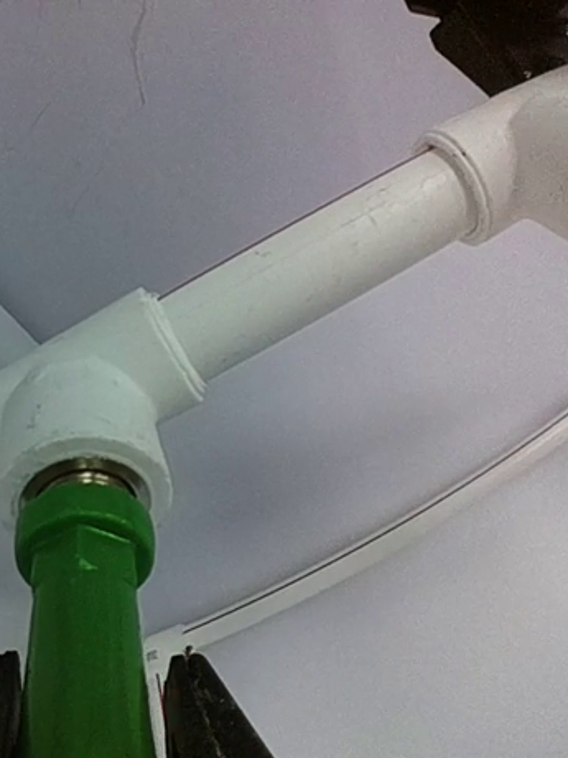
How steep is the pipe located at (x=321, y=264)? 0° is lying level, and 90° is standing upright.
88 degrees
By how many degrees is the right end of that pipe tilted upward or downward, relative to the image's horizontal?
up by 29 degrees
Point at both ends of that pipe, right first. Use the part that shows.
(x=462, y=185) and (x=180, y=343)
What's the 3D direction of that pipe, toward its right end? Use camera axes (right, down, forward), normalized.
(0.88, -0.48, 0.06)
